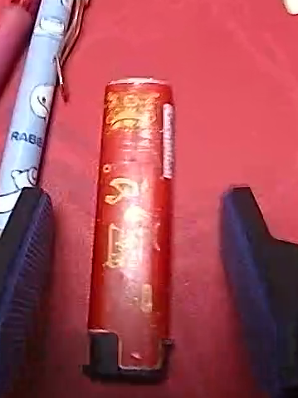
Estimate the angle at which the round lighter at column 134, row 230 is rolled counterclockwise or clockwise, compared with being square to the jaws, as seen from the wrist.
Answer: 4 degrees clockwise
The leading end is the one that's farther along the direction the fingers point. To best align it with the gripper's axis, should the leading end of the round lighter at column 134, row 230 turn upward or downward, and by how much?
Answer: turn it 46 degrees downward
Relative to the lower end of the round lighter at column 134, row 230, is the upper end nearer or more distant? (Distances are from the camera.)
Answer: more distant
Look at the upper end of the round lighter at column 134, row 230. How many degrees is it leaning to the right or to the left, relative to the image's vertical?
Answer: 3 degrees to the right
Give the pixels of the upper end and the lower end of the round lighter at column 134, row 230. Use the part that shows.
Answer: column 142, row 78 and column 125, row 381
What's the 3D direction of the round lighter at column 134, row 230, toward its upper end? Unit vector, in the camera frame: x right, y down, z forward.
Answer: x=0.05, y=-0.97, z=0.25
